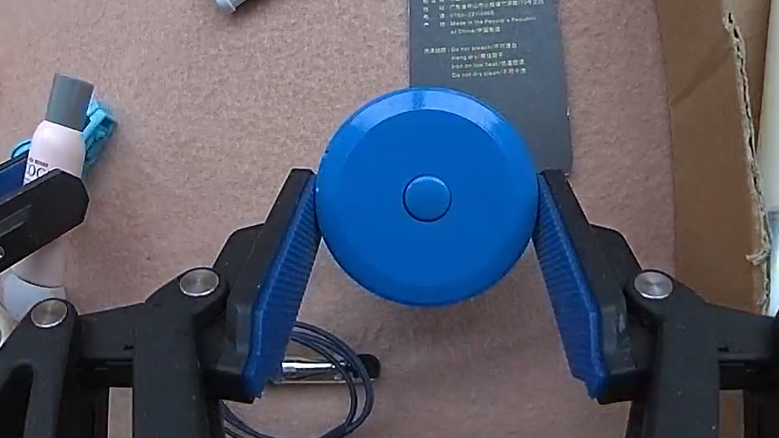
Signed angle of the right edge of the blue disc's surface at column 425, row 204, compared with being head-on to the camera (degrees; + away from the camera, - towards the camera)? -1
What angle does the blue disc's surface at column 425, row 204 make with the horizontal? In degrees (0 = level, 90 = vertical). 9°
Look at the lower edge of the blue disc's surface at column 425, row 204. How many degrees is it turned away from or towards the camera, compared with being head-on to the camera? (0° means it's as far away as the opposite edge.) 6° away
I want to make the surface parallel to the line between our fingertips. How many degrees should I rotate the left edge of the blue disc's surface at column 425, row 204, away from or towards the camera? turn it 1° towards the camera
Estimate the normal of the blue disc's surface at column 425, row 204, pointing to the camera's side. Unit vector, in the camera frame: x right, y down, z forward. x=-0.09, y=0.14, z=-0.99
